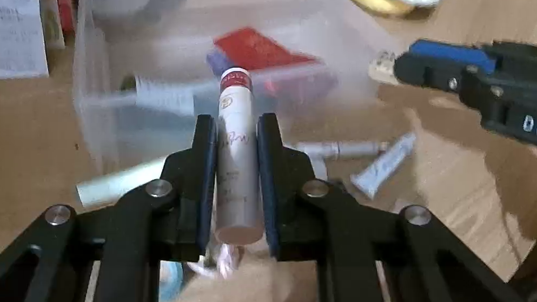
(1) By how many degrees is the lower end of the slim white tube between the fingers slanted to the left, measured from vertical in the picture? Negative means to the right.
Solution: -1
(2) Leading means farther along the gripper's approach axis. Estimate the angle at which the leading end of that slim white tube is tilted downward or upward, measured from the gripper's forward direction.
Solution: 12 deg up
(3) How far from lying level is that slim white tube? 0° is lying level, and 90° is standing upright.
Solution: 9 deg
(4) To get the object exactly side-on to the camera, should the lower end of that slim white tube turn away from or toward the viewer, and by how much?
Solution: Turn it 47 deg away from the viewer
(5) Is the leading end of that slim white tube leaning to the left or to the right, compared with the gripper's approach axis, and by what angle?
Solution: 0 deg
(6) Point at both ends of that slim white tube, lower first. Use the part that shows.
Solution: (x=239, y=245) and (x=235, y=67)
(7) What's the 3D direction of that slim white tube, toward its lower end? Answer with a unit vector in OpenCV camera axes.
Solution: (0.09, 0.72, -0.69)
